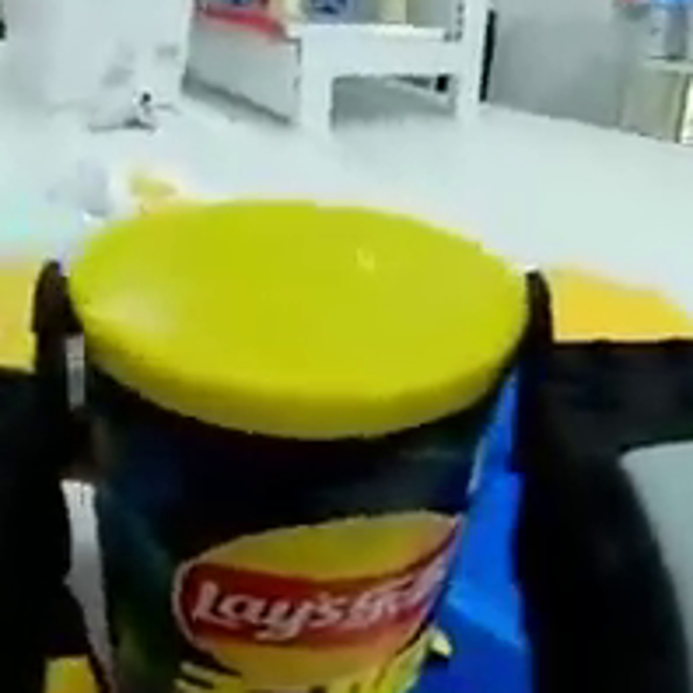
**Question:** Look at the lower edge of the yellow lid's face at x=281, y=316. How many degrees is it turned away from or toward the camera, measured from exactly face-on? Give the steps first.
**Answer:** Normal (right, down, forward): [0.08, -0.76, -0.65]
Result: Toward by 51 degrees

